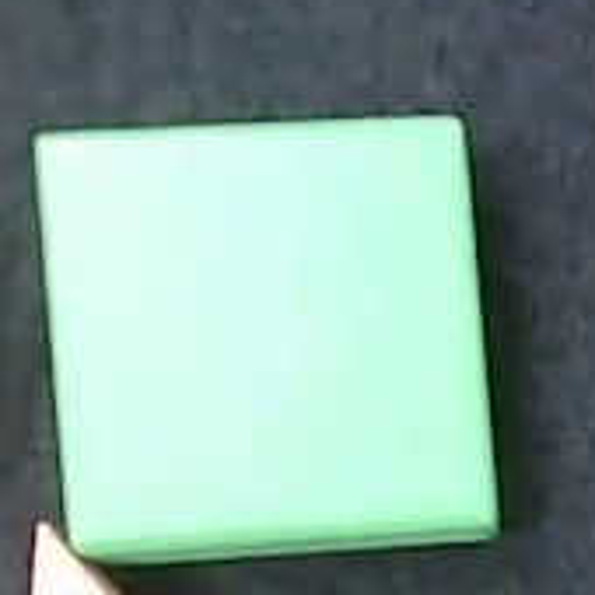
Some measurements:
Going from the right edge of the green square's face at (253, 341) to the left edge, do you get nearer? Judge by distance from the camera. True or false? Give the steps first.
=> Normal (right, down, forward): (-0.15, -0.27, -0.95)
Result: false
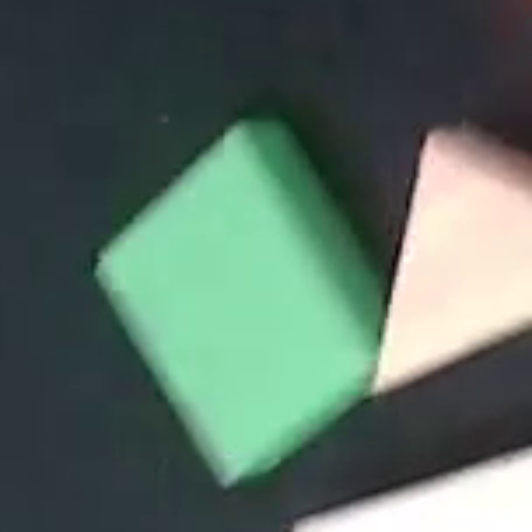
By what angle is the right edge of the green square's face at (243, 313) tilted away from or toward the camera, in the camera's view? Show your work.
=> Normal (right, down, forward): (-0.70, 0.18, -0.69)
Result: 46° toward
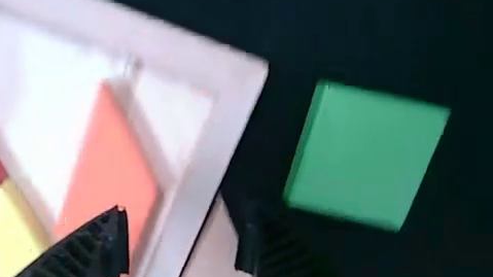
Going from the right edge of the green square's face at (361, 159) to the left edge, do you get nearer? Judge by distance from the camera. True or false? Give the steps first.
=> Normal (right, down, forward): (0.14, 0.25, -0.96)
Result: true
